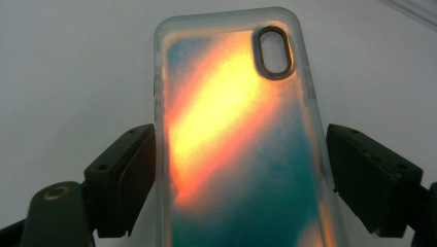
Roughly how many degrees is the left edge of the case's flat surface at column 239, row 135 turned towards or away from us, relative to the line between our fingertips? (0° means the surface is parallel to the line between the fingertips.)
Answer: Away from us by 2 degrees
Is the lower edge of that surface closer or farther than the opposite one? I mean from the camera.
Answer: Closer
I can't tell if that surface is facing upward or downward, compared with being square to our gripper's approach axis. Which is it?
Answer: Upward
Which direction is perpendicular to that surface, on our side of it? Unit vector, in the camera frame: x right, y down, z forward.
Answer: x=-0.03, y=-0.28, z=-0.96
